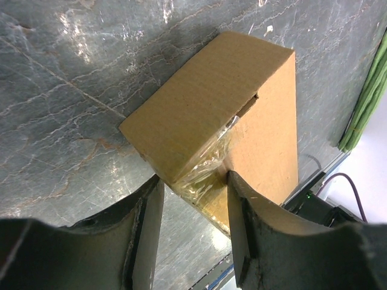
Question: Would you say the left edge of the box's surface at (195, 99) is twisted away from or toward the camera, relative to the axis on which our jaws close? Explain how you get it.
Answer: Normal (right, down, forward): x=-0.33, y=-0.49, z=-0.81
Line between the fingertips: x=1.00, y=-0.01, z=-0.01
Result: Away.

